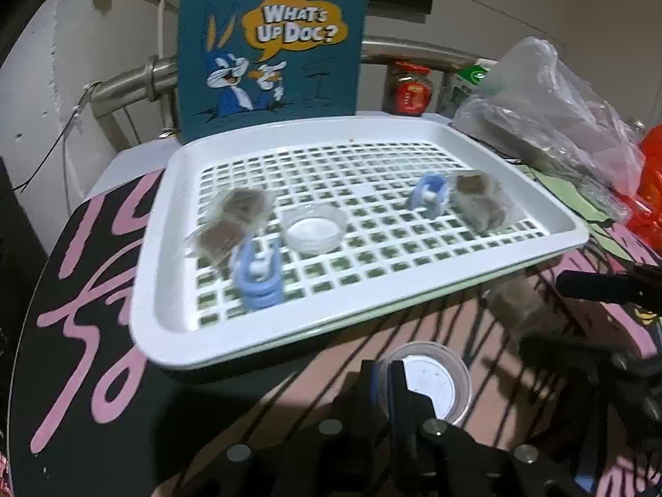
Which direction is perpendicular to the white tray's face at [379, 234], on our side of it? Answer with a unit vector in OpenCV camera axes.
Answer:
[0.01, -0.76, -0.65]
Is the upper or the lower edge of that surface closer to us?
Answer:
lower
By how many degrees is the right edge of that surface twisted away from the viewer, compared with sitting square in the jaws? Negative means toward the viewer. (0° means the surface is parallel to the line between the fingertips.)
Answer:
7
